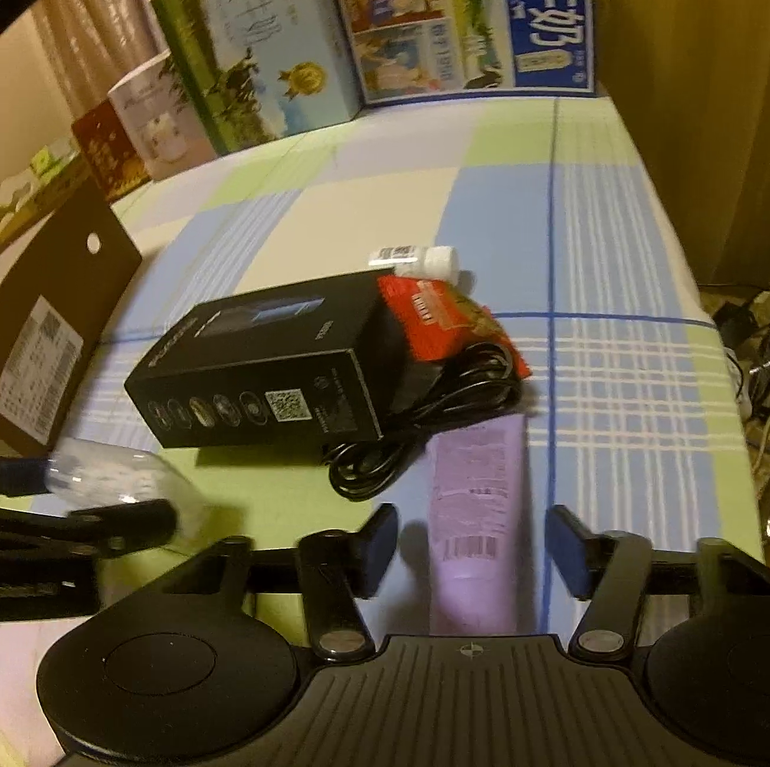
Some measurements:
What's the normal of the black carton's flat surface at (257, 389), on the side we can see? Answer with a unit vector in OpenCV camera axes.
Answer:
[-0.21, 0.54, -0.82]
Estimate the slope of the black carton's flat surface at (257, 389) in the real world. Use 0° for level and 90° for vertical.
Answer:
67 degrees
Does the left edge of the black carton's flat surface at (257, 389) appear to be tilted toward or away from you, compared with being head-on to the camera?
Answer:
away
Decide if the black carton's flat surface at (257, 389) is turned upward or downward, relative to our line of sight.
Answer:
down
